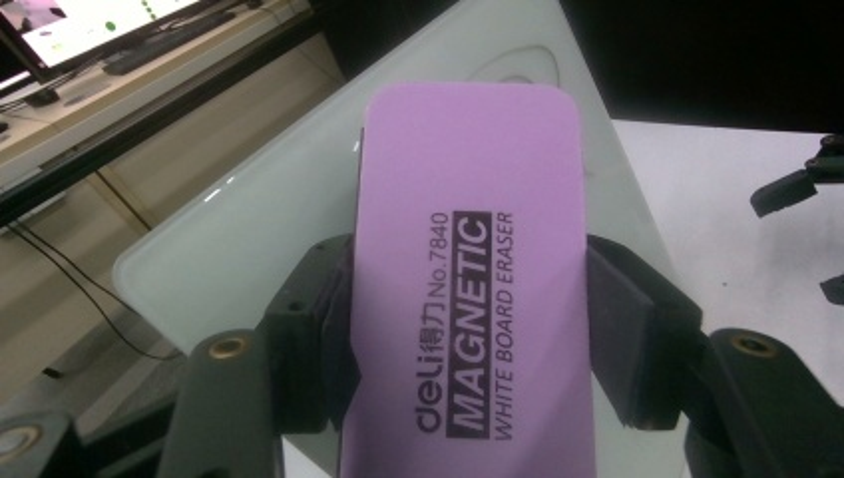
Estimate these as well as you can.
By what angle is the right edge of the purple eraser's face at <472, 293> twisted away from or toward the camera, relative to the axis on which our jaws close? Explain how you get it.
Normal (right, down, forward): [0.03, -0.15, -0.99]
Line between the fingertips: [1.00, 0.00, 0.00]
Result: Away by 1 degree.
